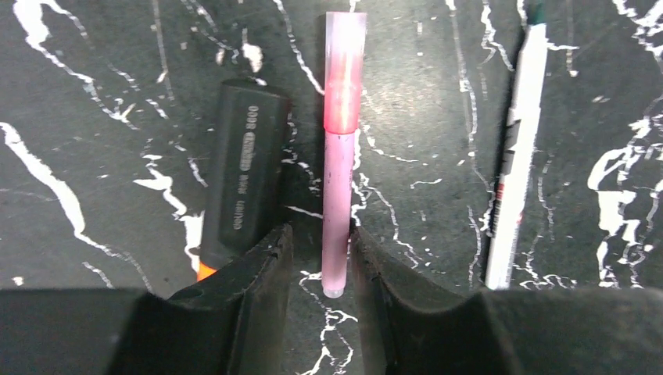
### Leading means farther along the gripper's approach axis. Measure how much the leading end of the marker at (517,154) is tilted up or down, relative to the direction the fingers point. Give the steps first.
Ends: upper (541,1); lower (495,289)
Axis, lower to upper (right, down, forward): (-0.08, -0.91, -0.41)
Fingers: (-0.01, -0.76, 0.65)
Result: 65 degrees up.

